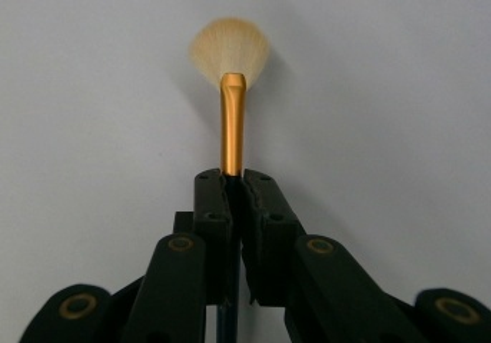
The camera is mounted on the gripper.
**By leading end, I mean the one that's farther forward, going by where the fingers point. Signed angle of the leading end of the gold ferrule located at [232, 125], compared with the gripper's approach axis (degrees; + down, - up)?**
-75

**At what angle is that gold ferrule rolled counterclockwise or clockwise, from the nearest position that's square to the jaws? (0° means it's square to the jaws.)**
0 degrees

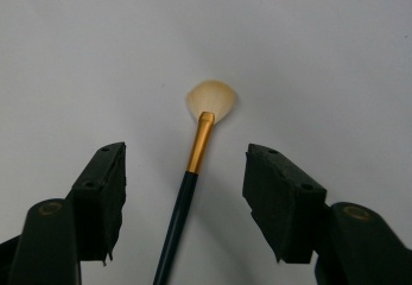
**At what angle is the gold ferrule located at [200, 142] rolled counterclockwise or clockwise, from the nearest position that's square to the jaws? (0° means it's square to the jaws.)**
18 degrees clockwise

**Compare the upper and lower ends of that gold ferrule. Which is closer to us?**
lower

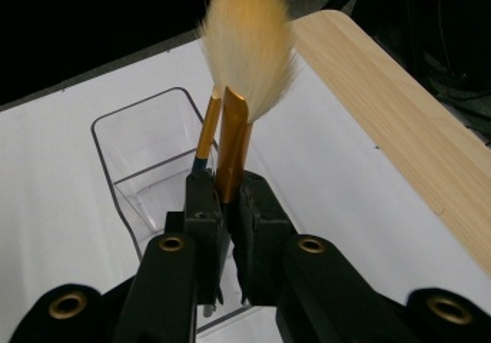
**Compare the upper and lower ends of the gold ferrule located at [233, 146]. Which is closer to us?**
upper

